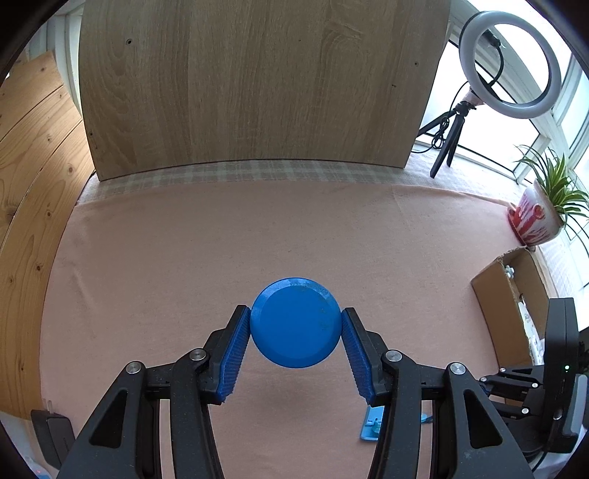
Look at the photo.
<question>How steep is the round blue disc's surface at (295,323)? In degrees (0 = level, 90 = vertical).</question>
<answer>15°</answer>
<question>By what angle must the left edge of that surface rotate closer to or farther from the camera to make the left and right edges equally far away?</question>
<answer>turn it farther from the camera by 5°</answer>
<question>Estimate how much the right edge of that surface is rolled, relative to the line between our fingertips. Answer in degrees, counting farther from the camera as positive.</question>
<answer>4</answer>
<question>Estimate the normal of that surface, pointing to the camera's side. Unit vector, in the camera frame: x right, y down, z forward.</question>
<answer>x=0.09, y=-0.36, z=-0.93</answer>
